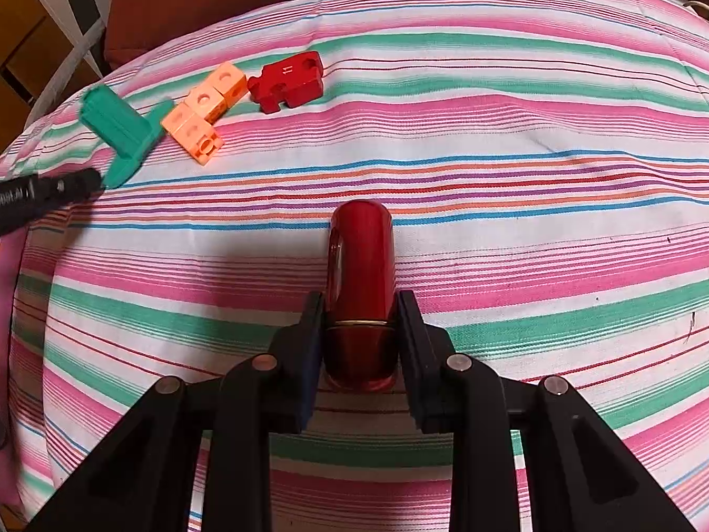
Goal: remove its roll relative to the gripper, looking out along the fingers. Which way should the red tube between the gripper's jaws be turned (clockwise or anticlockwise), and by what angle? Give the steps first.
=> Ends: upper (356, 200); lower (361, 391)
Axis, lower to upper (right, down, forward): x=-0.02, y=-0.95, z=0.32
Fingers: x=0.01, y=-0.40, z=0.92
Result: Turn it 2 degrees clockwise
